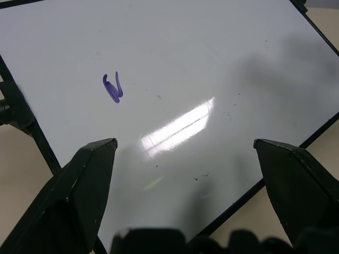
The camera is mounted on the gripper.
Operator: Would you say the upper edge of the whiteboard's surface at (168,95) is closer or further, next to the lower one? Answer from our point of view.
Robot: Further
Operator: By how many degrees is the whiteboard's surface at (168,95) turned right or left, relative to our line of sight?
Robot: Right by 16 degrees
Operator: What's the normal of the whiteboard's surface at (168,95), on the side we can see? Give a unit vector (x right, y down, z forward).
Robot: (0.24, -0.35, -0.91)
